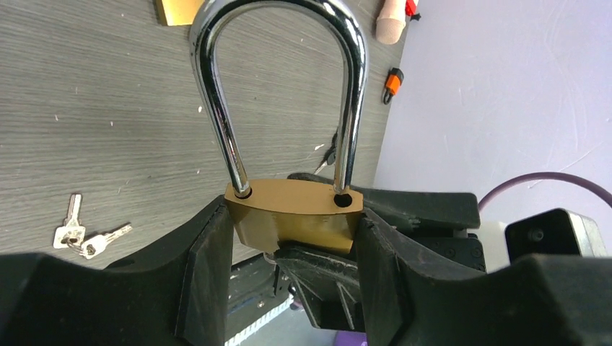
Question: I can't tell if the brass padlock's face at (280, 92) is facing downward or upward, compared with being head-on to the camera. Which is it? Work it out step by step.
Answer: Normal (right, down, forward): x=0.81, y=0.26, z=-0.52
Result: Downward

